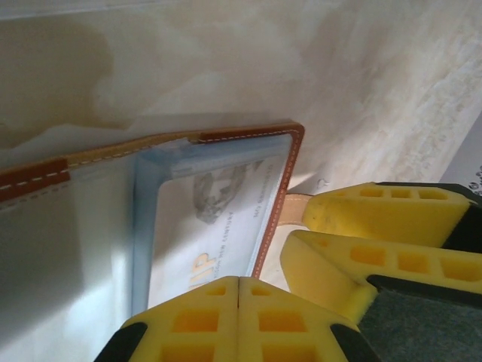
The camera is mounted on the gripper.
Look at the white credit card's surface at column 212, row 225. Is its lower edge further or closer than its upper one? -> Further.
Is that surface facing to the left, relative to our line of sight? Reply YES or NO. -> NO
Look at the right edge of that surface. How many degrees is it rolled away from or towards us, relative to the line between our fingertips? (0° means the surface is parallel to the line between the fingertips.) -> Away from us by 44 deg.
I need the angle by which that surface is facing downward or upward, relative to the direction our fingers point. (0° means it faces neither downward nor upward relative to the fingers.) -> Downward by 13 deg.
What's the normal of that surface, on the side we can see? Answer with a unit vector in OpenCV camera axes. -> [0.70, 0.45, -0.56]
